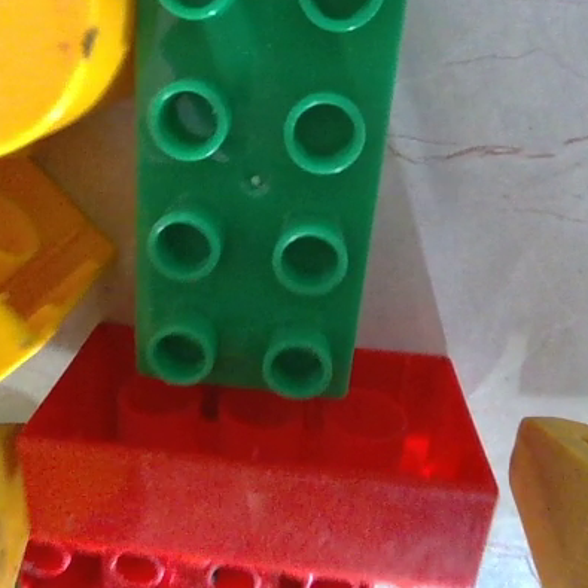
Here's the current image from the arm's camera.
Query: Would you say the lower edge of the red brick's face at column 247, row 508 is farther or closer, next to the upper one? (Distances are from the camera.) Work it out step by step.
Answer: Normal (right, down, forward): x=-0.02, y=0.35, z=-0.94
Result: Farther
